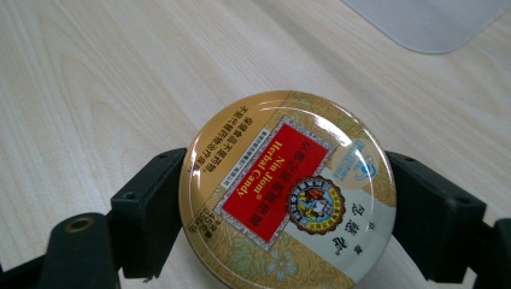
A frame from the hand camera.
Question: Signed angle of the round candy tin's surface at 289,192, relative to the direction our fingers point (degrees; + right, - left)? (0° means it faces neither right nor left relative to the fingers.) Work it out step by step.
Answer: Normal (right, down, forward): [-0.04, -0.35, -0.94]
Fingers: [-0.01, -0.31, 0.95]
Result: -3

